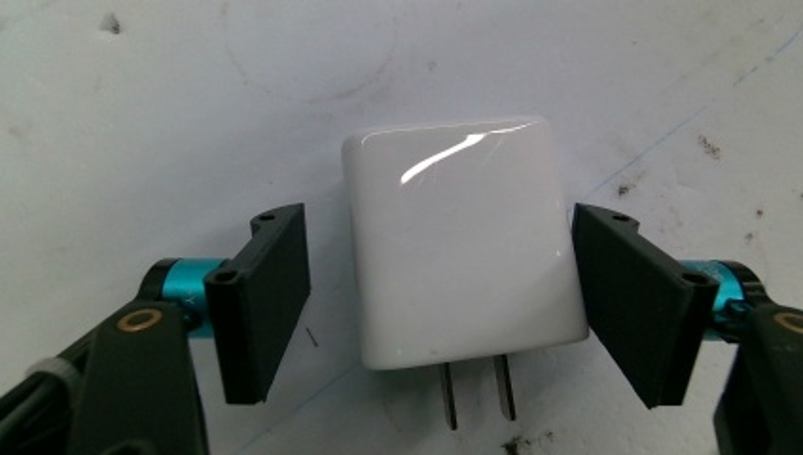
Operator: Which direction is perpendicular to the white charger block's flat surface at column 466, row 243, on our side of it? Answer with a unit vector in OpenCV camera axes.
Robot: (0.07, -0.18, -0.98)
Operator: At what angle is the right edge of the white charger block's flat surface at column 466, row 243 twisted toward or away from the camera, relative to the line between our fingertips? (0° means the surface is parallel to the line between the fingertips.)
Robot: Away by 4 degrees.
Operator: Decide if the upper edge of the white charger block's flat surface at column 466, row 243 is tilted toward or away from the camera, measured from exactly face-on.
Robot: Away.
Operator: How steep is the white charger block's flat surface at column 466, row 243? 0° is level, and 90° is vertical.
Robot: 1 degree.
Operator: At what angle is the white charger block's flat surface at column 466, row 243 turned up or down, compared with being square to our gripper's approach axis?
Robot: Up by 28 degrees.
